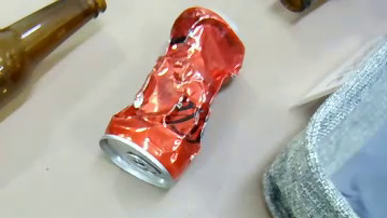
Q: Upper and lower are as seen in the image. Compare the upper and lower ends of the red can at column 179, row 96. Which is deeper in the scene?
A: upper
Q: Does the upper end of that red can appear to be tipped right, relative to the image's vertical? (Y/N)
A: Y
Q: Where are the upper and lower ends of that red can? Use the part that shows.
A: column 221, row 15 and column 136, row 177
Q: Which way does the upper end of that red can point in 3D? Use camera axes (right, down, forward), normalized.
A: x=0.38, y=-0.75, z=0.55
